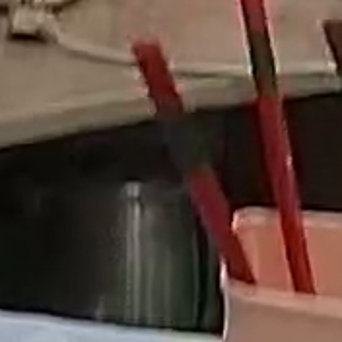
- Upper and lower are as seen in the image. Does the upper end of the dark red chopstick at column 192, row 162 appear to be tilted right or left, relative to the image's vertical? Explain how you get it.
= Ends: upper column 141, row 39; lower column 245, row 286
Result: Left
